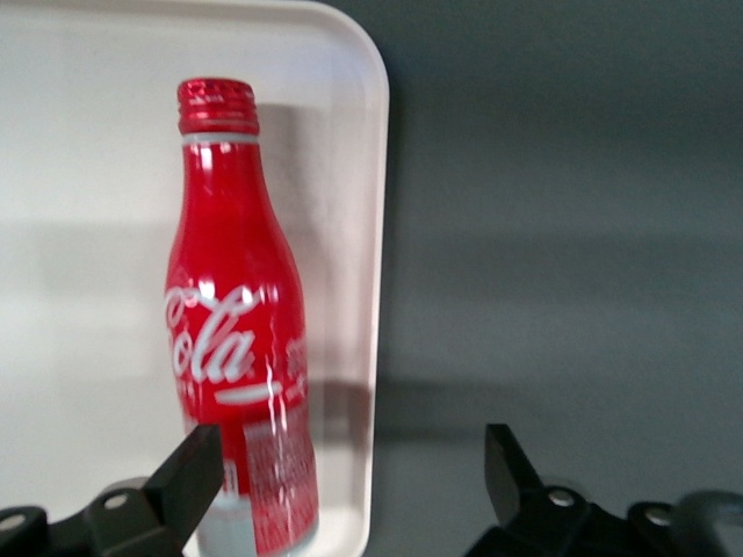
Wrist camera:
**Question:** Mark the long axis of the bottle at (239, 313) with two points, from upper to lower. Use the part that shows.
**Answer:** (203, 78) and (277, 555)

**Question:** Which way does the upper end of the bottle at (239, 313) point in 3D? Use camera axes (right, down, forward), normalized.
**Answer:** [-0.13, -0.99, -0.07]

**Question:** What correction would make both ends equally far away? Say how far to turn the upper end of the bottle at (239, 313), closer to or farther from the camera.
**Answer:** Turn it 8 degrees farther from the camera

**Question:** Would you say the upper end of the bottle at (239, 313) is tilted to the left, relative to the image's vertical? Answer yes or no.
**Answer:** Yes

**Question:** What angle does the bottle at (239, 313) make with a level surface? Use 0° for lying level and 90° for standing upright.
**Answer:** 6 degrees

